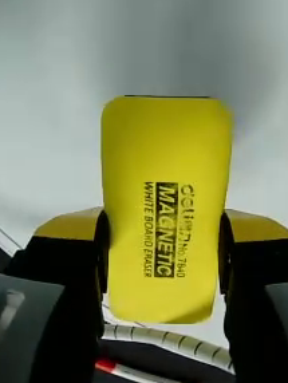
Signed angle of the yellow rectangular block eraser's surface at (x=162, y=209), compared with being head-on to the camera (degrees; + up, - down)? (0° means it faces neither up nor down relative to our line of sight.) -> -22
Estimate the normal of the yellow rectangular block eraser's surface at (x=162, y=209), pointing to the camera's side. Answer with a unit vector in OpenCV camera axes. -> x=-0.09, y=0.31, z=-0.95
